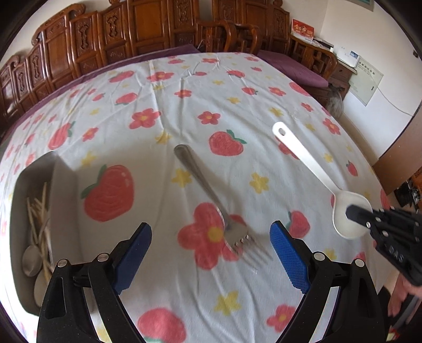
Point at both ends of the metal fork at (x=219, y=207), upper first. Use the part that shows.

(x=178, y=144) and (x=260, y=269)

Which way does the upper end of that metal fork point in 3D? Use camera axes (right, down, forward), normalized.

(-0.52, -0.73, 0.44)

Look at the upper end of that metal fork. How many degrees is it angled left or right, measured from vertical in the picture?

33 degrees left

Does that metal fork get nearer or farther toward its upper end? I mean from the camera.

Farther

